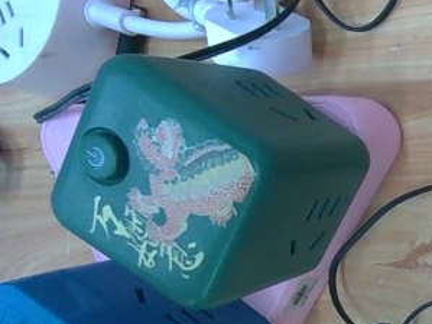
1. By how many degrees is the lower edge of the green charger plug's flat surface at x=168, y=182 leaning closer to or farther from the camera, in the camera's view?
7 deg farther
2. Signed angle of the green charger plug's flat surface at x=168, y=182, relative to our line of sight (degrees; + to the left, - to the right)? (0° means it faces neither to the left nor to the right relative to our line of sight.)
42
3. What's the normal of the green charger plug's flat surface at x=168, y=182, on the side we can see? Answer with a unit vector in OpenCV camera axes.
[-0.63, 0.07, -0.77]
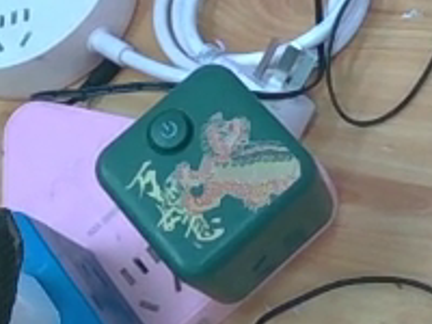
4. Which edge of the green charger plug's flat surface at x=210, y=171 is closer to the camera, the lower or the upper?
lower
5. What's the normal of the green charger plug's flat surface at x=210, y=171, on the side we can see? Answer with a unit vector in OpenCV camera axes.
[-0.24, -0.29, -0.92]
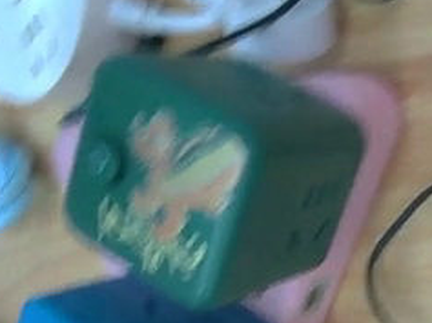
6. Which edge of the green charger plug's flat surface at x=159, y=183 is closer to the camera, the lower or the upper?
upper
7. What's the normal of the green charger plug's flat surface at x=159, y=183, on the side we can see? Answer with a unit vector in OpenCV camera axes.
[-0.70, 0.08, -0.71]
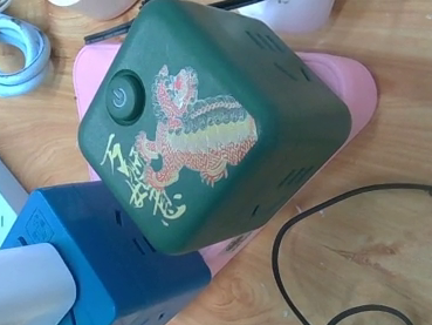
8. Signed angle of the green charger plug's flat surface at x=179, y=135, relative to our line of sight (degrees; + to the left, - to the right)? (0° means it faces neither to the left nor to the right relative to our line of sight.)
38
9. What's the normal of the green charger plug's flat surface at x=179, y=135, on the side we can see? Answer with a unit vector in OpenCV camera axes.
[-0.55, 0.06, -0.83]
